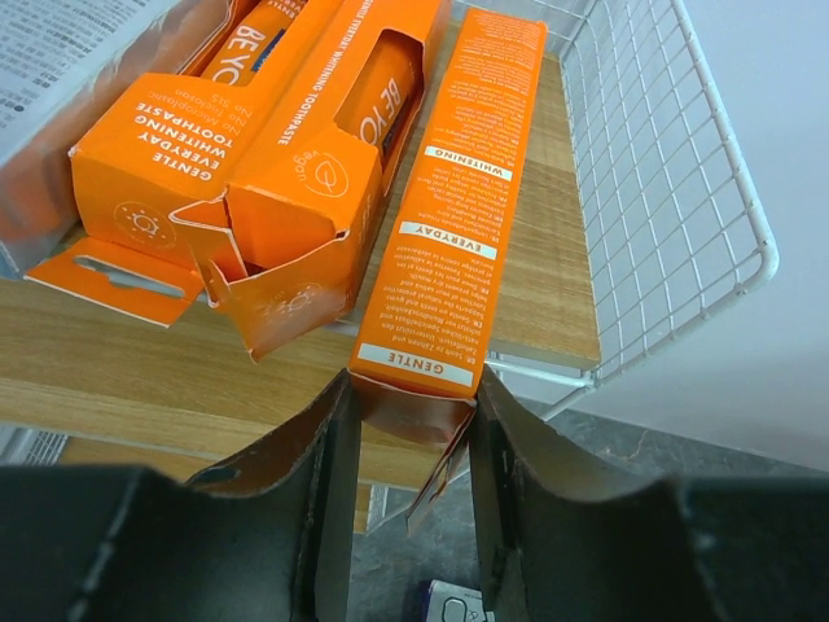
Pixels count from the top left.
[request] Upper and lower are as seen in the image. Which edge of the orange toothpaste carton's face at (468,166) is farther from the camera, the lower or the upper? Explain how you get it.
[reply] Normal (right, down, forward): x=0.12, y=-0.47, z=-0.87
Result: the upper edge
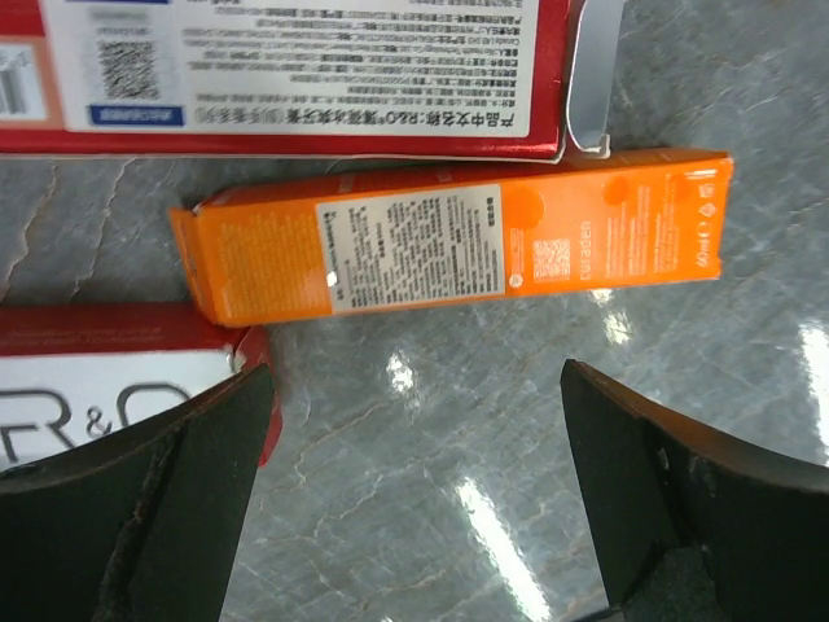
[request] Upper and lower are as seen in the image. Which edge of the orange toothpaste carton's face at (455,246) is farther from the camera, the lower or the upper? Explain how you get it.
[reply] Normal (right, down, forward): x=0.03, y=0.36, z=-0.93
Result: the lower edge
